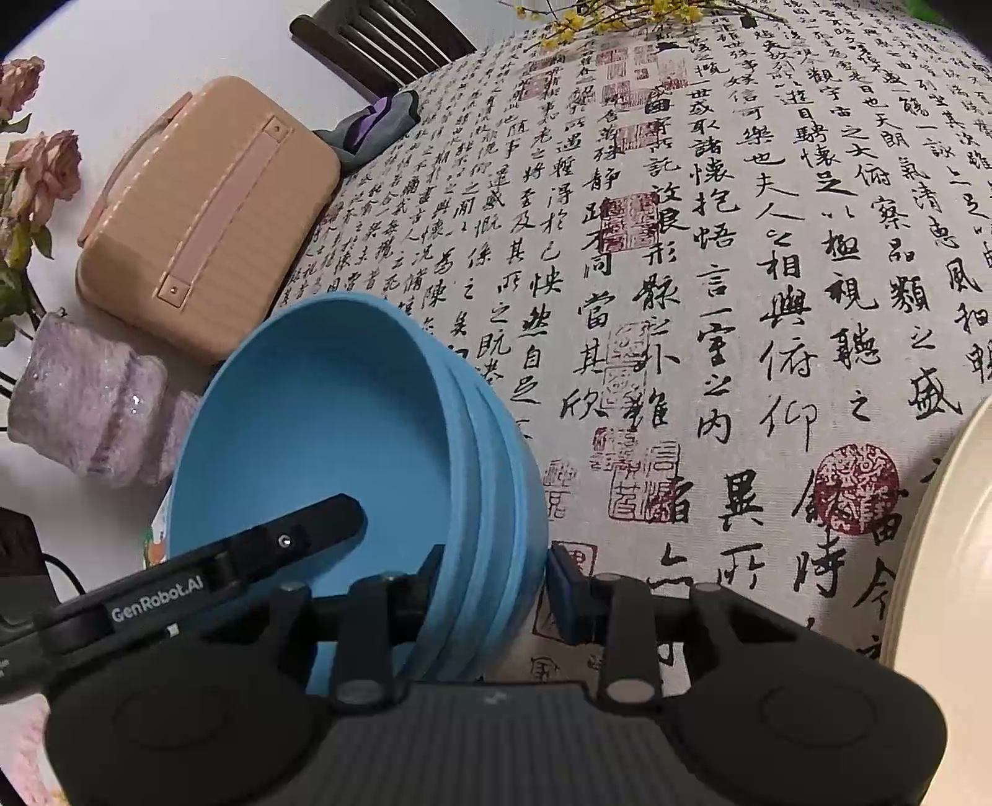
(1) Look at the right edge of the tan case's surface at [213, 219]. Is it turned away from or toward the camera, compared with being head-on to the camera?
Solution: away from the camera
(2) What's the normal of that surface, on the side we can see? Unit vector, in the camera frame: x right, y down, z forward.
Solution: x=0.81, y=0.05, z=-0.58
